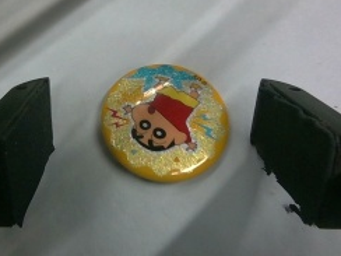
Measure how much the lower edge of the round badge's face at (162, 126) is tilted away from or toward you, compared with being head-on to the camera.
20 deg toward me
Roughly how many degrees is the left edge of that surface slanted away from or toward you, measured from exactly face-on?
6 deg toward me
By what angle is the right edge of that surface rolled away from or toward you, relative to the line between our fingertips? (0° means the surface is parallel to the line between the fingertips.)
1 deg toward me
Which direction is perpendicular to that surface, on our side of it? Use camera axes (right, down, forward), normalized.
x=0.12, y=-0.33, z=-0.94
